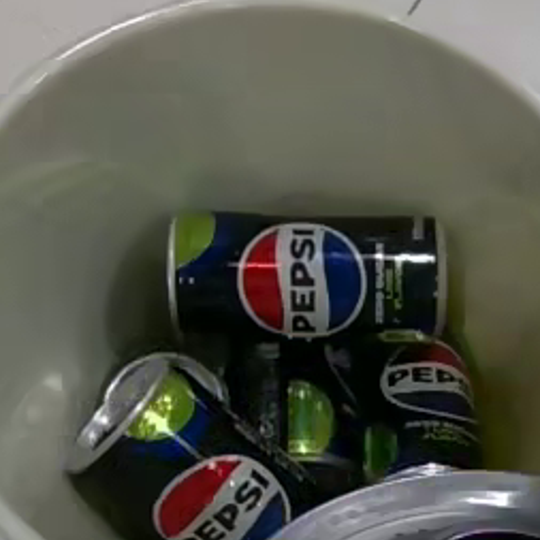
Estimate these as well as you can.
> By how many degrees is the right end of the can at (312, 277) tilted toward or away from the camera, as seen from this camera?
Toward by 3°
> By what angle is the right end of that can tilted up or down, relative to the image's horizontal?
Down by 2°
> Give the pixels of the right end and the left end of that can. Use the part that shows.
(447, 282) and (168, 271)
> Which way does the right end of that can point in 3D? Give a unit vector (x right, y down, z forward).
(1.00, 0.02, -0.10)
